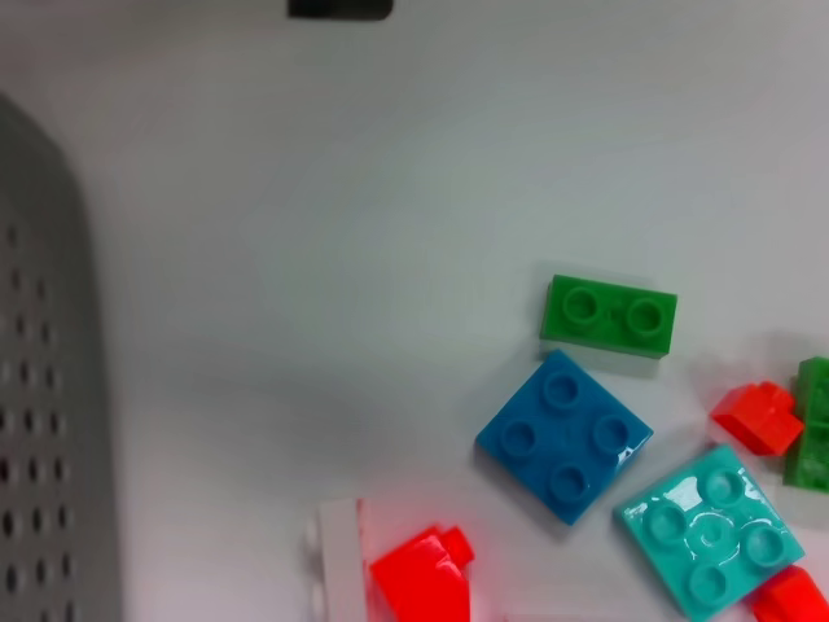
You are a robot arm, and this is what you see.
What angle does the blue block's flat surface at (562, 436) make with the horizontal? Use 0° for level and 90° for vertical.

3 degrees

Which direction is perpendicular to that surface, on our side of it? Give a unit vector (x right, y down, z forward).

(-0.10, -0.15, -0.98)

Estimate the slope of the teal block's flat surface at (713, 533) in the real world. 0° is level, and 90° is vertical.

4 degrees

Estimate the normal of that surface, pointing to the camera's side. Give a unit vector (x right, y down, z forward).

(-0.13, -0.19, -0.97)

